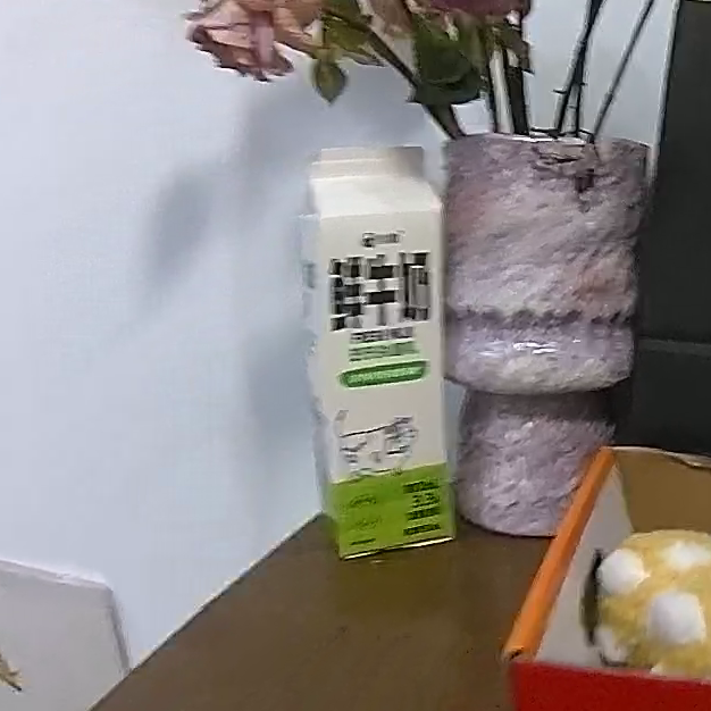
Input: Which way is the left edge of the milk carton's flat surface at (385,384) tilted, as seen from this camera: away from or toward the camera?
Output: Toward the camera.
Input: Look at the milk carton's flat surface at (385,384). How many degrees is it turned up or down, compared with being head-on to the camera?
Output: Down by 11 degrees.
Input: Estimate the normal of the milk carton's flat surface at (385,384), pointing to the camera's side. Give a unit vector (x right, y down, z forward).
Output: (0.17, 0.15, -0.97)
